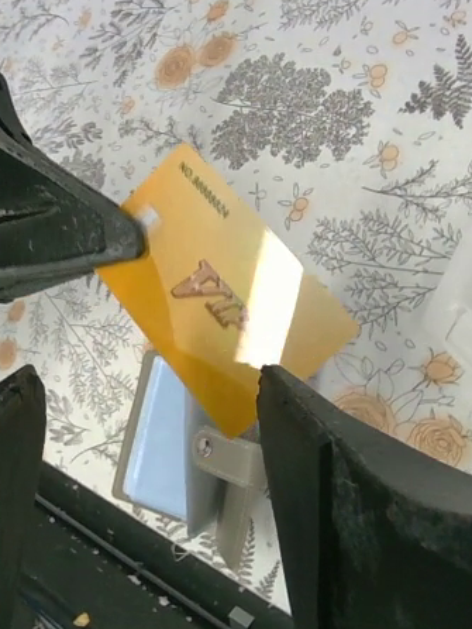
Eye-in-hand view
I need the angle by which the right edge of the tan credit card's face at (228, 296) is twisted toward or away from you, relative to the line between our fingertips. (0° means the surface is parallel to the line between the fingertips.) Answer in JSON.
{"direction": "toward", "degrees": 24}
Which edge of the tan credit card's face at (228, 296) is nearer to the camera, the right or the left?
The right edge.
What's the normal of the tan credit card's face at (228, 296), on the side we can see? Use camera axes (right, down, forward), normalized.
x=-0.30, y=-0.07, z=-0.95
